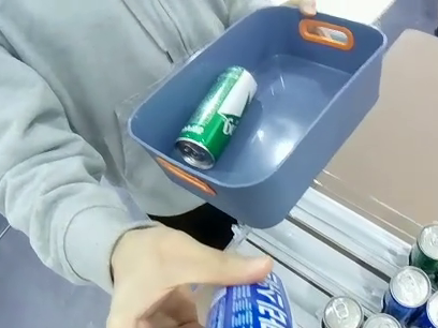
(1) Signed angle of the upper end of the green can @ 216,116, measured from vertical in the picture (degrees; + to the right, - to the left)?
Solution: 31
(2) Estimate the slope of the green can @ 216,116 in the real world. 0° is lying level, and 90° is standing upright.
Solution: 1°
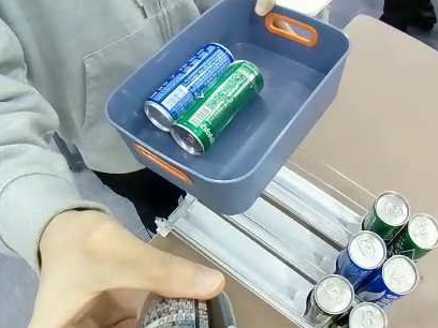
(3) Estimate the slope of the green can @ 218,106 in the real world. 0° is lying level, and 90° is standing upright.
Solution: 1°
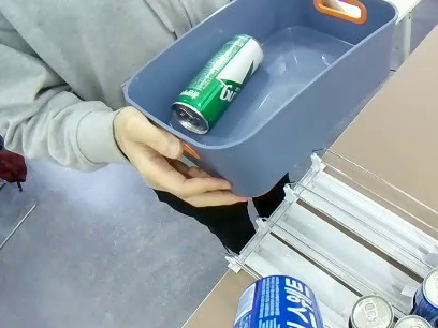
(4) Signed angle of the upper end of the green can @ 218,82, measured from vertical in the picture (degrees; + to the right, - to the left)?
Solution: 38
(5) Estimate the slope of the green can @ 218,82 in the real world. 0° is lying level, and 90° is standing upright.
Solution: 1°
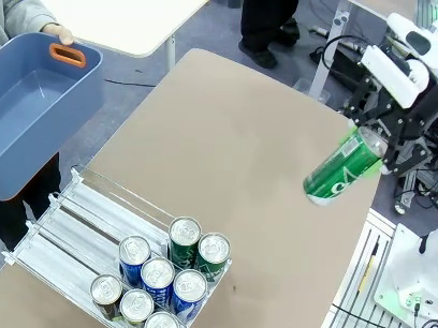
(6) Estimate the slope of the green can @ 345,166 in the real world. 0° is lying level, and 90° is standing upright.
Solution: 65°
